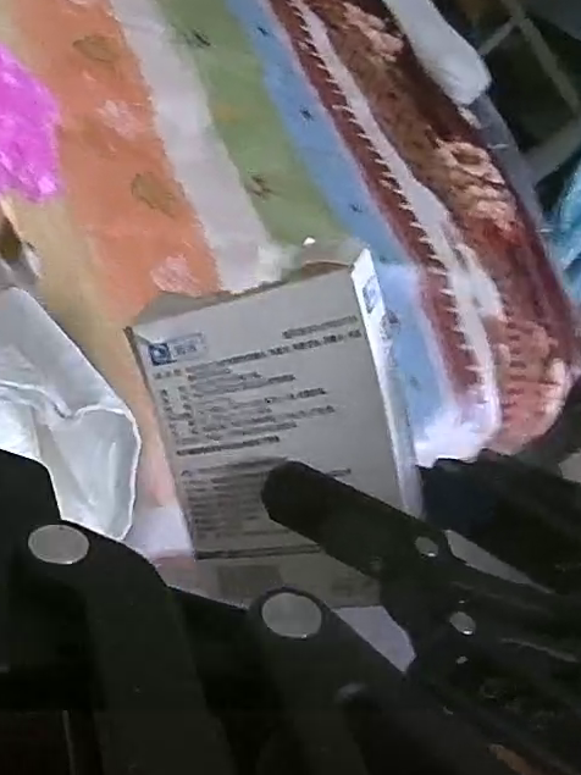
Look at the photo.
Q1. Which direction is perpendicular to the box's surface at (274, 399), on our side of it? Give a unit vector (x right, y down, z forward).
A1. x=-0.26, y=0.44, z=-0.86

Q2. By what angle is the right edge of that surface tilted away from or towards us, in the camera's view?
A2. towards by 19 degrees

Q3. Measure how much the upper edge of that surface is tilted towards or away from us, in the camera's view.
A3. towards by 28 degrees

